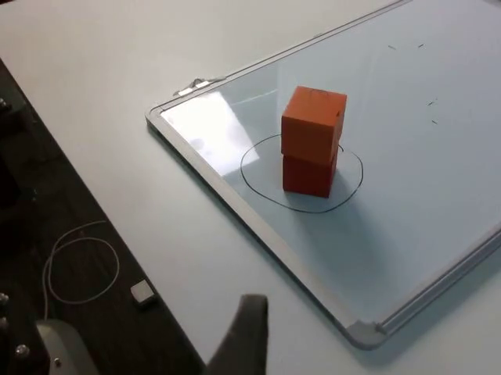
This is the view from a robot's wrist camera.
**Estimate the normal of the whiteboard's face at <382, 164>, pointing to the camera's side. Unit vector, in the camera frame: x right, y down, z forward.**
[-0.03, -0.69, -0.72]

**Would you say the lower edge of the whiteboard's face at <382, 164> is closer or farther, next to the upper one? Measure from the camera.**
closer

